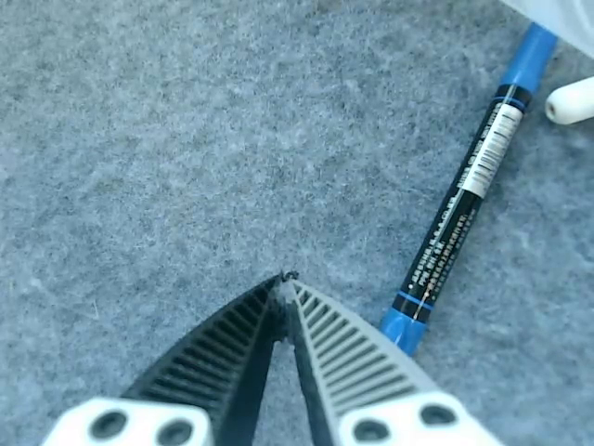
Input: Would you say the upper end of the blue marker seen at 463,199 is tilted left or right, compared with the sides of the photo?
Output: Right
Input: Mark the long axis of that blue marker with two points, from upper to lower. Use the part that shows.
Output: 545,26 and 393,346
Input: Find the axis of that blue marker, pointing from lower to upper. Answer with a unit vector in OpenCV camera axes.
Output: x=0.45, y=-0.89, z=0.04
